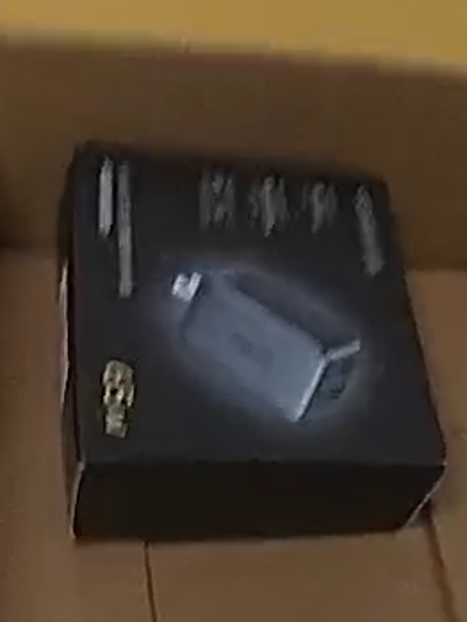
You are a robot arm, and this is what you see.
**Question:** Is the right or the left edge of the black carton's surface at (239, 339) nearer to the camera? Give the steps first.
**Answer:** Normal (right, down, forward): [0.22, -0.56, -0.80]
Result: left

